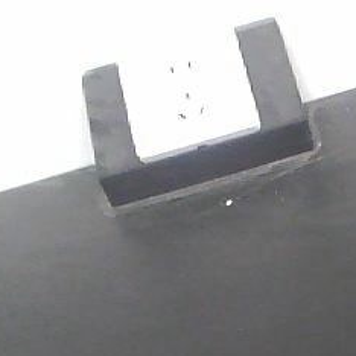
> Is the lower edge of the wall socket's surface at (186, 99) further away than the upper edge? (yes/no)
no
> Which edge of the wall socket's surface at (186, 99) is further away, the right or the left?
left
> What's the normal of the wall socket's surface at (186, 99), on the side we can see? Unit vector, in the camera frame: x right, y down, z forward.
[-0.30, -0.51, -0.80]
